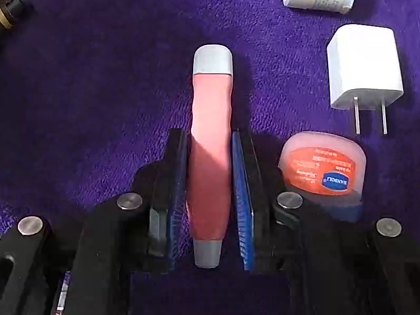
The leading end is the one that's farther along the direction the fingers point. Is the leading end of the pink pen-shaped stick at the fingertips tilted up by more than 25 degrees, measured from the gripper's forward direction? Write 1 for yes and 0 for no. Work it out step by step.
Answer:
Ends: upper [214, 44]; lower [204, 267]
Axis, lower to upper (right, down, forward): x=0.04, y=-0.99, z=0.13
Fingers: x=0.00, y=-0.54, z=0.84
Result: 1
